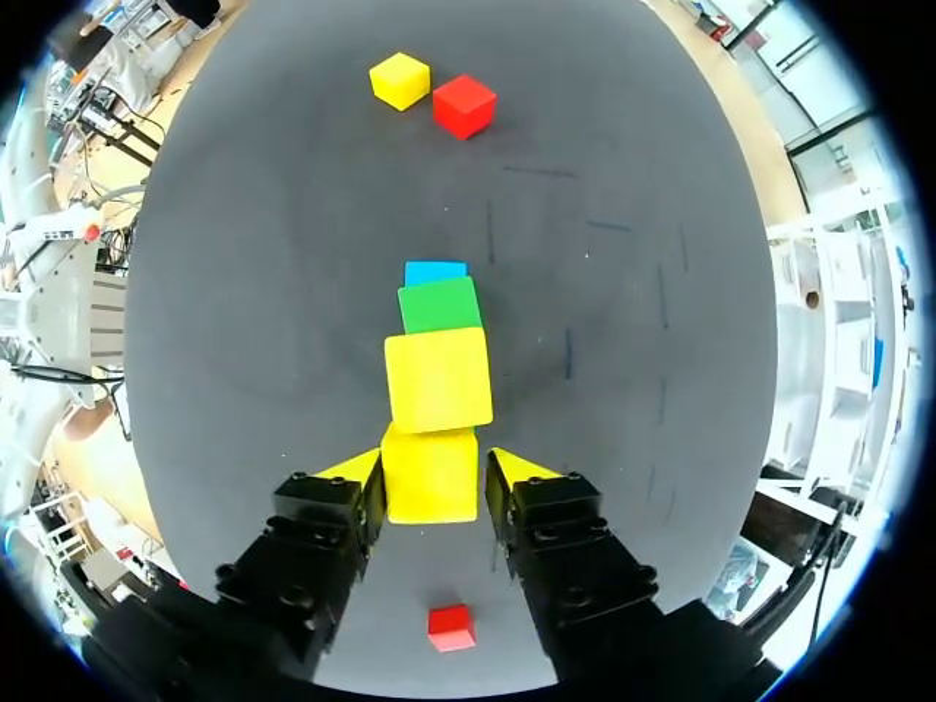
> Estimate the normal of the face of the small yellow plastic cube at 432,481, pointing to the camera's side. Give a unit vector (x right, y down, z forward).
x=0.05, y=-0.02, z=-1.00
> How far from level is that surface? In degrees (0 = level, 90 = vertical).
4 degrees
